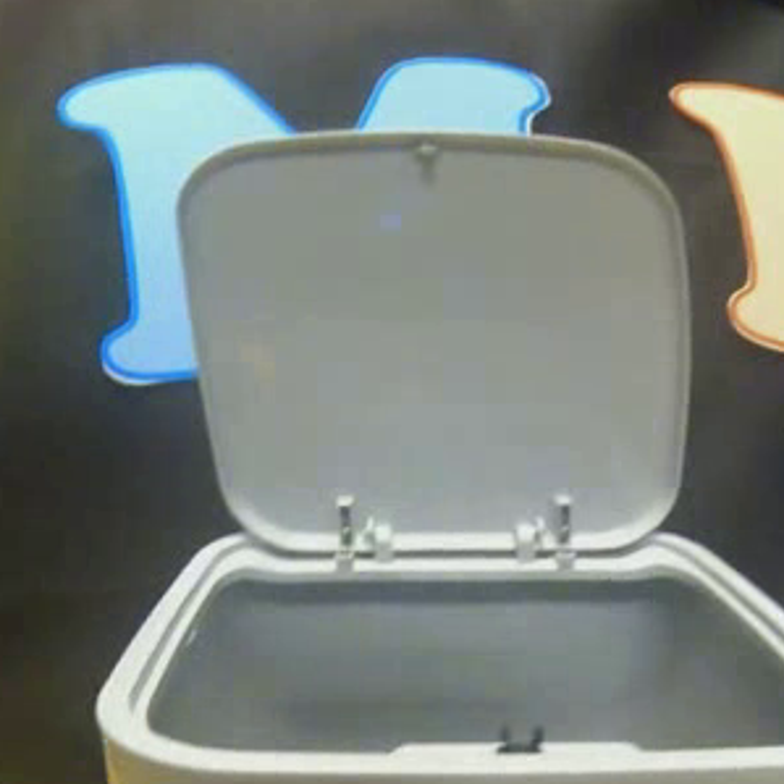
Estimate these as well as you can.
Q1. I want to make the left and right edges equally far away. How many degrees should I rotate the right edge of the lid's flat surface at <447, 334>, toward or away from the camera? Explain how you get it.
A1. Normal (right, down, forward): (0.05, 0.12, -0.99)
Result: turn it 6° toward the camera

